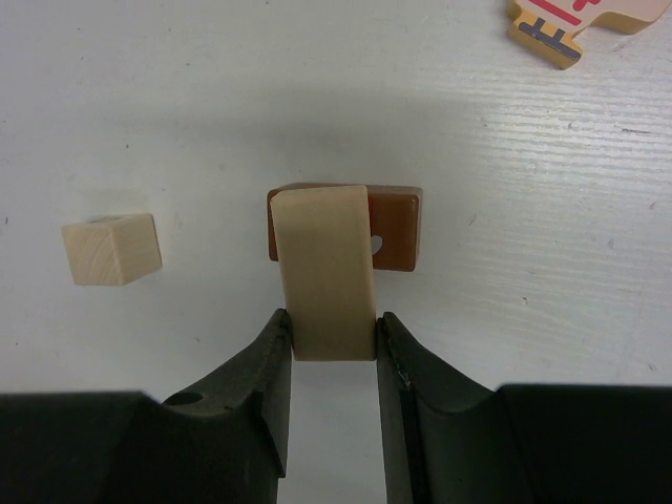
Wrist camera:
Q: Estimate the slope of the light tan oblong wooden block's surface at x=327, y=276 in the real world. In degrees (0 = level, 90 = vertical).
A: 9 degrees
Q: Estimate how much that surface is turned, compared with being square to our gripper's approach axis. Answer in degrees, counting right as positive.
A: -7
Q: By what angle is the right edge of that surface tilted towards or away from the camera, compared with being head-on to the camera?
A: 7 degrees towards
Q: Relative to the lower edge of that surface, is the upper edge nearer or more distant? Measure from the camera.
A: nearer
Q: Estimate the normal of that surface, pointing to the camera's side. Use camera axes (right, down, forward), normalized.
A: [-0.10, 0.26, -0.96]
